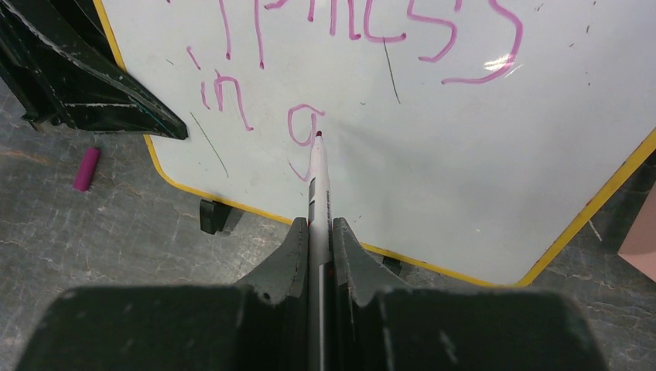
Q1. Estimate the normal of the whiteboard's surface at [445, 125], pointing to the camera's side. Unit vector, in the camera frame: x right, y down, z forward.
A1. [-0.28, 0.63, -0.73]

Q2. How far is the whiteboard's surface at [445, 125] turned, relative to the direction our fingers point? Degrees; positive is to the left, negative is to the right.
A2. 17

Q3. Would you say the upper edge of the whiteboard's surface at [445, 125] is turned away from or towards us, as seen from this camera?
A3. Towards

